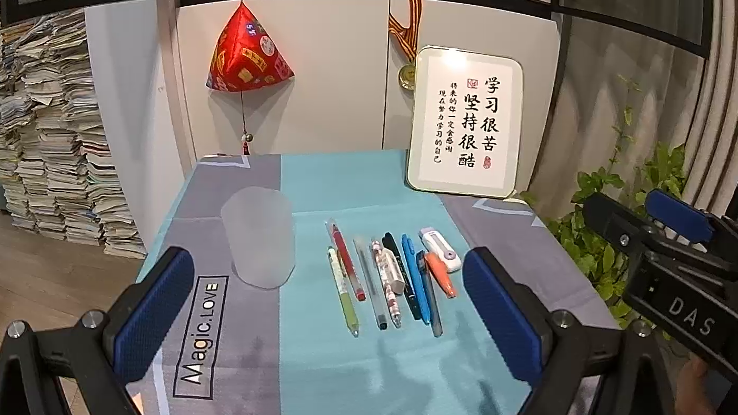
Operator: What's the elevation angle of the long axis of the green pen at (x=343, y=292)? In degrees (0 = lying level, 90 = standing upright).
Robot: 2 degrees.
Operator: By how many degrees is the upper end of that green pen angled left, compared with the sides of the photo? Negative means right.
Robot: 16
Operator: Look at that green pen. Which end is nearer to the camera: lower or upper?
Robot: The lower end.
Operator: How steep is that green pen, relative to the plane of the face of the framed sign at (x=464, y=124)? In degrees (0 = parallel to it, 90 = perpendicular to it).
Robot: 54 degrees.
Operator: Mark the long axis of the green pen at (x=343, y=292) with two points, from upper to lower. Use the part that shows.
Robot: (x=330, y=246) and (x=356, y=337)
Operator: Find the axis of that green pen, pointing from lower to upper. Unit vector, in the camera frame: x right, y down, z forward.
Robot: x=-0.29, y=-0.61, z=0.74
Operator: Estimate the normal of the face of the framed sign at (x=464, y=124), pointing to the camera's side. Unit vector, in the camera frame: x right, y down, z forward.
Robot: x=-0.10, y=0.18, z=-0.98
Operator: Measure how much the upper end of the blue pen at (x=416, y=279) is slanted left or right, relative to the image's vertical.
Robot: Left by 15 degrees.
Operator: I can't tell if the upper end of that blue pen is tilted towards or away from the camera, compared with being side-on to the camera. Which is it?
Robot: Away from the camera.
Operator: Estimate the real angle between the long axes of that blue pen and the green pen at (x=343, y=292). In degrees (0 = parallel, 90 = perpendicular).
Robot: 11 degrees.
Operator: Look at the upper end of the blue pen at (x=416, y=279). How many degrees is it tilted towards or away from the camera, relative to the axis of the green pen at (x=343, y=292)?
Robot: Away from the camera by 7 degrees.
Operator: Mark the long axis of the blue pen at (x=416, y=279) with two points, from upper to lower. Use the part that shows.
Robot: (x=403, y=234) and (x=428, y=324)
